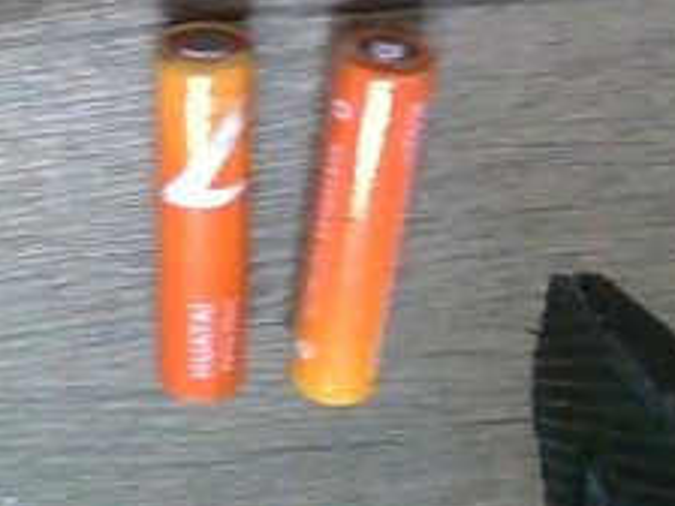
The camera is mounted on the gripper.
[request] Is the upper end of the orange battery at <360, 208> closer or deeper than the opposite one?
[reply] Closer
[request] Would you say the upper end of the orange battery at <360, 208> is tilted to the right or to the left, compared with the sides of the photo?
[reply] Right
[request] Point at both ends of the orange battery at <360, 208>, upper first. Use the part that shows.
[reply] <393, 25> and <324, 403>
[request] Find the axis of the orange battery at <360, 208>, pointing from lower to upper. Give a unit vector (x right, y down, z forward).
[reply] (0.15, -0.77, -0.62)
